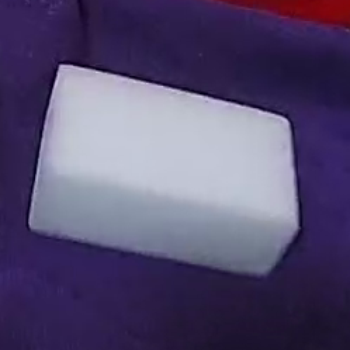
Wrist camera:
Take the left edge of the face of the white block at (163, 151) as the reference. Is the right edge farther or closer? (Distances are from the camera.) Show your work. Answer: Normal (right, down, forward): [0.29, -0.58, -0.76]
Result: Farther.
